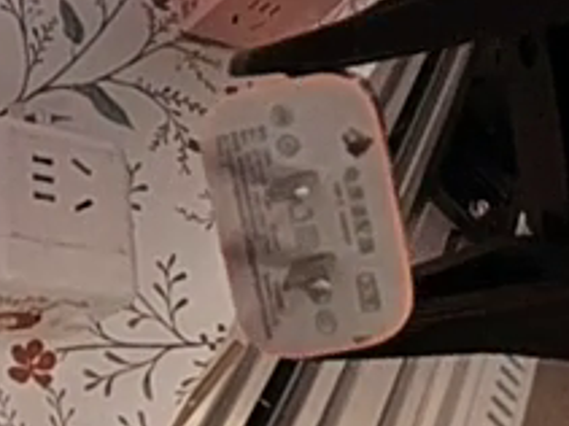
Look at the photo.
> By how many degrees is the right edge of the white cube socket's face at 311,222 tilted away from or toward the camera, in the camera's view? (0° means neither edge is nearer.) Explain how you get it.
Normal (right, down, forward): x=-0.11, y=0.18, z=-0.98
Result: 5° toward
